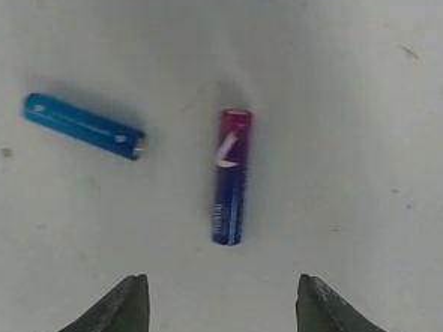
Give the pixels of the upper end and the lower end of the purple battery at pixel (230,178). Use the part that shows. (236,109) and (225,245)
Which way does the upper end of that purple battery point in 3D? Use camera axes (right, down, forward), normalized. [0.07, -0.96, -0.26]
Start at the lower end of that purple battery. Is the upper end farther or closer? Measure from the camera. closer
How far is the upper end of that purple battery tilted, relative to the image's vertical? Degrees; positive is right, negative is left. 4
